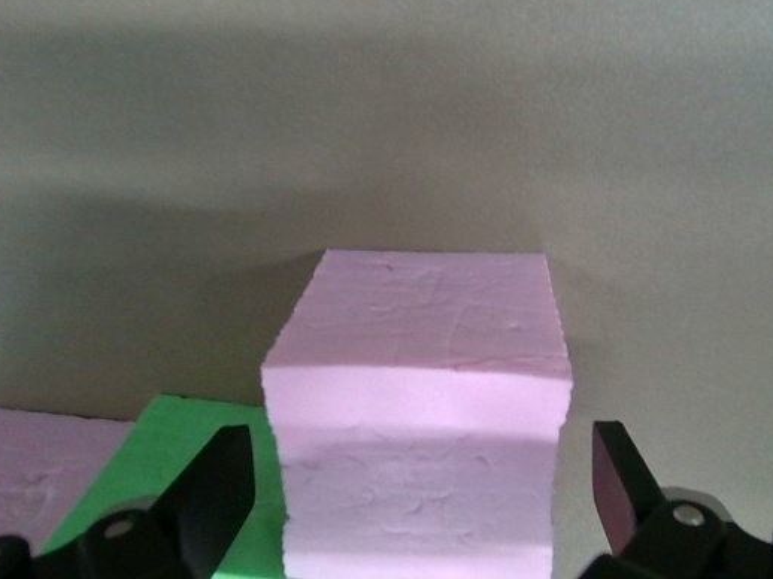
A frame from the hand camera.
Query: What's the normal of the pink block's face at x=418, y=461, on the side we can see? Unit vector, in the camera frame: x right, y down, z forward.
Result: x=-0.13, y=0.44, z=-0.89
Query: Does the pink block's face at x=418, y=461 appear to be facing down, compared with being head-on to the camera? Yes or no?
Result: Yes
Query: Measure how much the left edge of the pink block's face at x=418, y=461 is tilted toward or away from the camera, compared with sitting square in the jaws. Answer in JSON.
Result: {"direction": "away", "degrees": 1}
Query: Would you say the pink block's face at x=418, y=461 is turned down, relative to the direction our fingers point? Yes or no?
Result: Yes
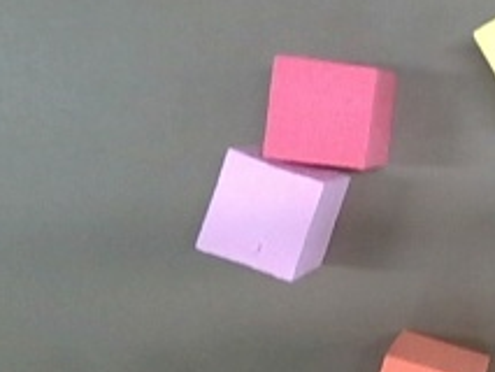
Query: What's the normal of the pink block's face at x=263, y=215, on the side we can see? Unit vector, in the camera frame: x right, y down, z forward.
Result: x=-0.36, y=0.10, z=-0.93
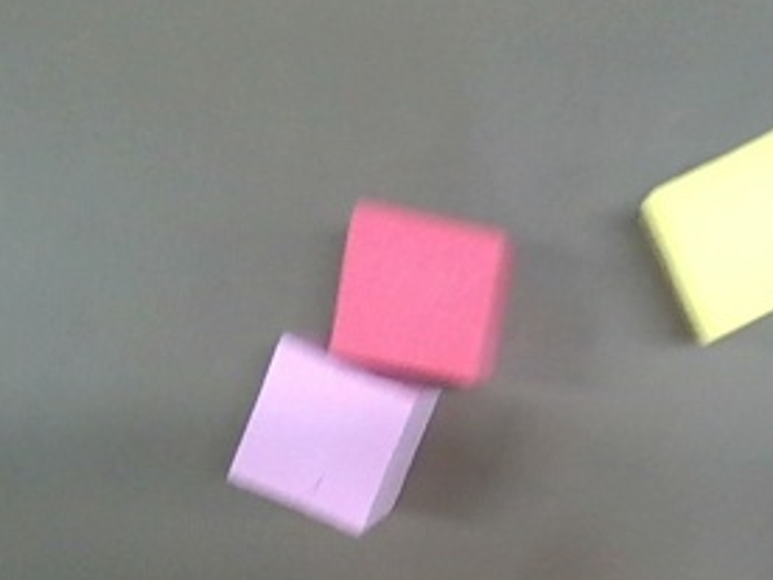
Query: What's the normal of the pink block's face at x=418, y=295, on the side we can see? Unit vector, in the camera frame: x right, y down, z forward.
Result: x=-0.24, y=-0.02, z=-0.97
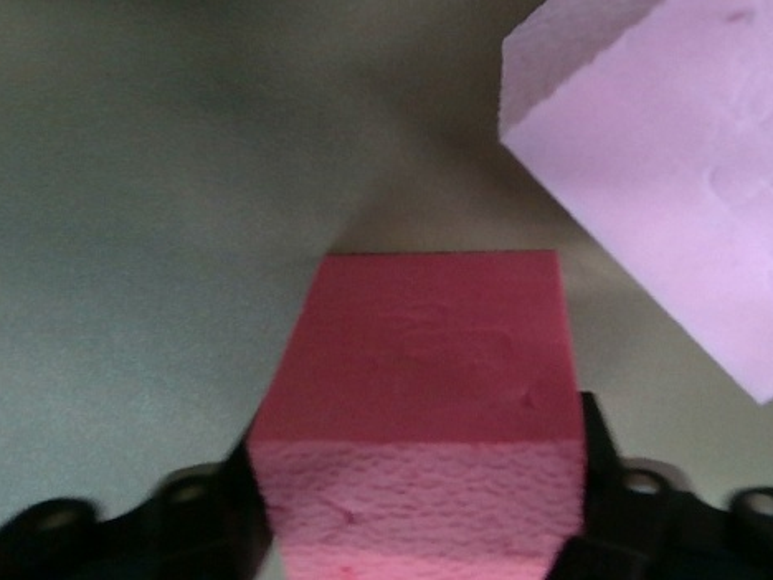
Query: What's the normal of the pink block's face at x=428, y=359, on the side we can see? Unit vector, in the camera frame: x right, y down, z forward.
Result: x=-0.11, y=-0.78, z=-0.61
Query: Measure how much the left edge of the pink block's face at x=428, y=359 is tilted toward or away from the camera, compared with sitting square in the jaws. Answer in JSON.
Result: {"direction": "away", "degrees": 2}
